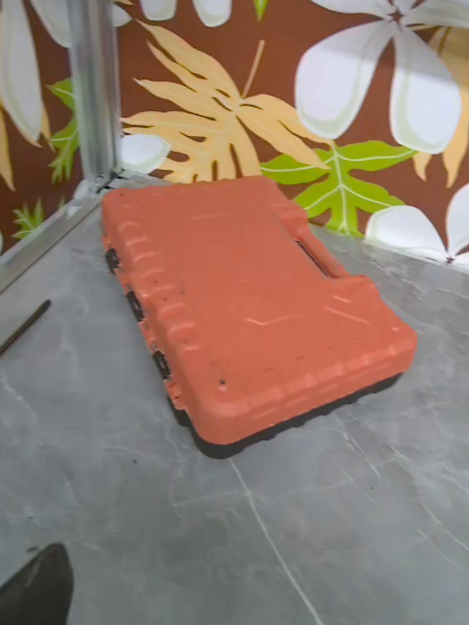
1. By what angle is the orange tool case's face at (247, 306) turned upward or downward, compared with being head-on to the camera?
48° upward.
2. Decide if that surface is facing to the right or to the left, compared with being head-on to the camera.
To the right.
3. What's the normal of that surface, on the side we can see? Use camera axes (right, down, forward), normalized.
(0.11, -0.73, -0.68)
